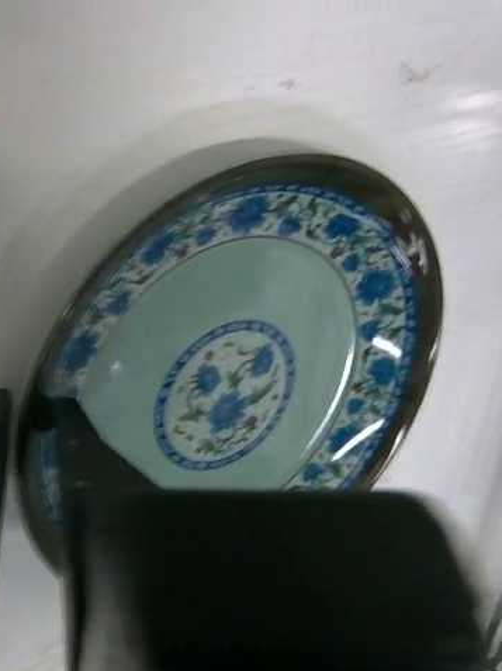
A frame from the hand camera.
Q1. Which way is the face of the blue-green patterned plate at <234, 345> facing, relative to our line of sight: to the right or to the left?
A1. Right.

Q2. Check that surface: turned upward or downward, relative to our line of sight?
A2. Down.

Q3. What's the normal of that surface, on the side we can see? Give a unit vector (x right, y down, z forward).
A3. x=0.60, y=0.39, z=-0.70

